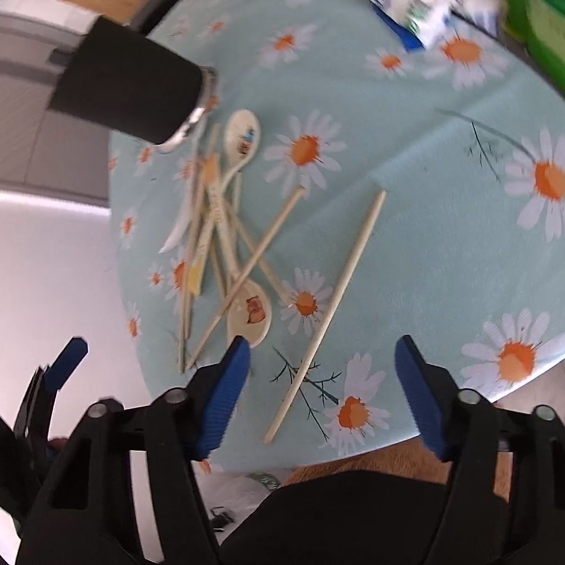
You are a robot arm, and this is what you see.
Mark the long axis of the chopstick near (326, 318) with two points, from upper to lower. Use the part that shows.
(383, 190) and (266, 444)
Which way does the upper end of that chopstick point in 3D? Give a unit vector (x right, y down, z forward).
(0.37, -0.90, -0.24)
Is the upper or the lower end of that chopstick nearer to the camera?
Upper.
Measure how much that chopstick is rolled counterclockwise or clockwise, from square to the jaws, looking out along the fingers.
23 degrees clockwise.
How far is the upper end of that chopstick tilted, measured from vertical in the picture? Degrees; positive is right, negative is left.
25
